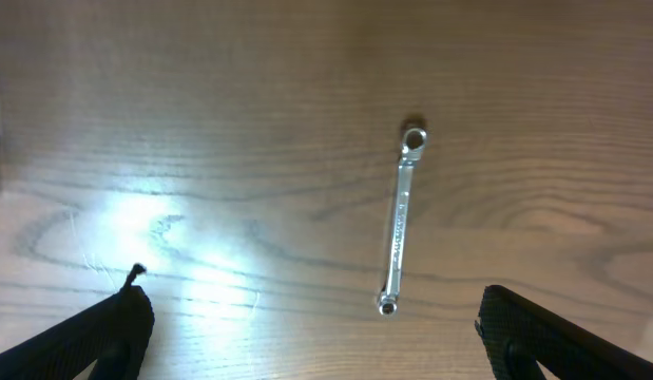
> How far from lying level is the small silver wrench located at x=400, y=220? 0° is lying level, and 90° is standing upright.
3°.
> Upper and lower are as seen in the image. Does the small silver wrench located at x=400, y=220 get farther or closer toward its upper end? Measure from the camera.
Closer.
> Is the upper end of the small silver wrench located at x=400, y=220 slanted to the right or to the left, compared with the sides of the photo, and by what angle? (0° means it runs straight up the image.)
To the right by 7°.
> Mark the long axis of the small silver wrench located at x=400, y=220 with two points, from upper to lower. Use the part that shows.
x=411, y=127 and x=388, y=316
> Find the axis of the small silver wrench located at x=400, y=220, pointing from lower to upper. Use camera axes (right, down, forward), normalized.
(0.05, -0.96, -0.27)
